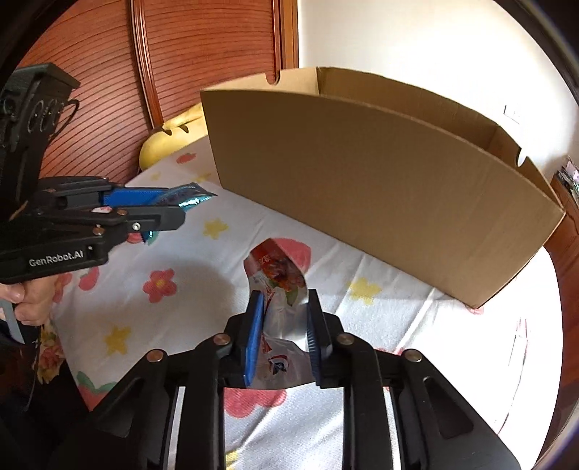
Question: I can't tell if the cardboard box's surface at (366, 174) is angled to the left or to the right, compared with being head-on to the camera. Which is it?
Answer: To the left.

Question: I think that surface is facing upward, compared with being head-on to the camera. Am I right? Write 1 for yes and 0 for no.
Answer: 0

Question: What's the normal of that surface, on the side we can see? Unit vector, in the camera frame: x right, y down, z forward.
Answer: x=-0.55, y=0.66, z=-0.51

